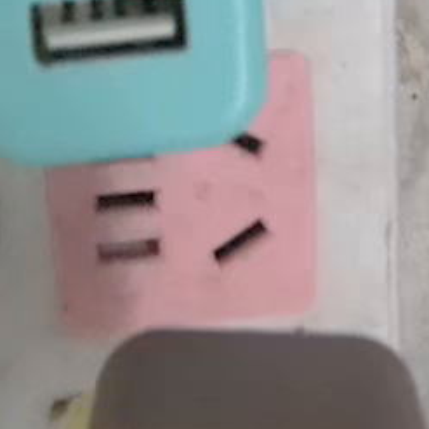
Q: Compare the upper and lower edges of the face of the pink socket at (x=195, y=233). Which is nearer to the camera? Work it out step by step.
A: Normal (right, down, forward): [0.11, 0.44, -0.89]
Result: The upper edge.
